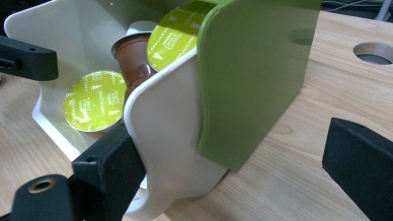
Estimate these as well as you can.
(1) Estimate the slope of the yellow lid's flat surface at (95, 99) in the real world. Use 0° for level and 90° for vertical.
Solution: 14°
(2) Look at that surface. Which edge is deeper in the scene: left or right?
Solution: Left
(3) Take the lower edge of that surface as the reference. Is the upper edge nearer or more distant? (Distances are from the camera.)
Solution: More distant
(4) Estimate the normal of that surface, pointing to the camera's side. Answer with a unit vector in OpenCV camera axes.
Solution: (-0.08, -0.52, -0.85)
